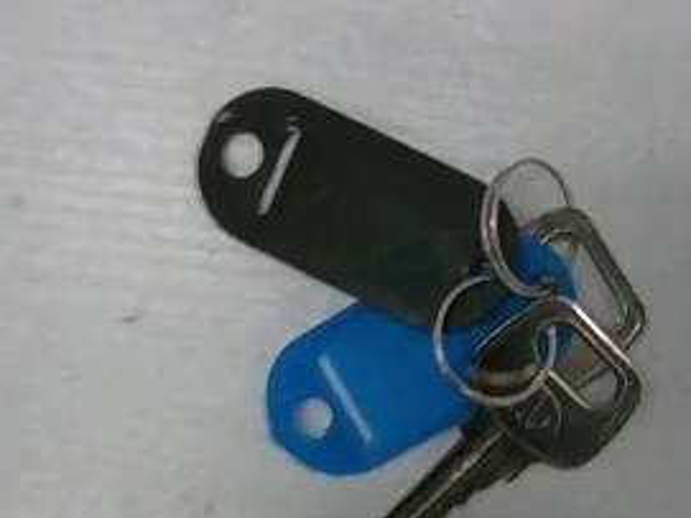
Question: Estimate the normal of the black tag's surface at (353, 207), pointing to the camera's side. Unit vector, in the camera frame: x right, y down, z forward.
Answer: (-0.19, -0.04, -0.98)

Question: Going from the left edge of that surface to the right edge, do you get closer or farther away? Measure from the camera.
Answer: closer

